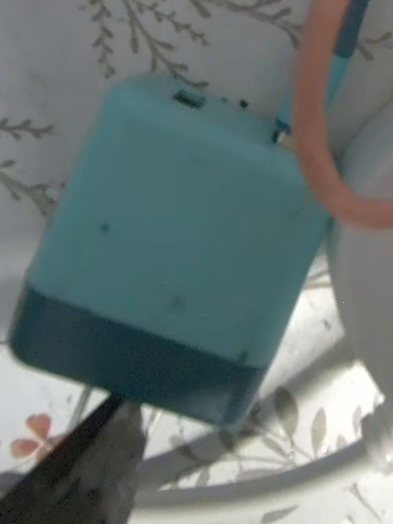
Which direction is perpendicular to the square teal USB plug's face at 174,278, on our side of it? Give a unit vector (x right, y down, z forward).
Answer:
[-0.14, 0.39, -0.91]
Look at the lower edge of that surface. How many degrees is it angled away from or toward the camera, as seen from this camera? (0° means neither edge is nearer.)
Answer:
away by 24 degrees
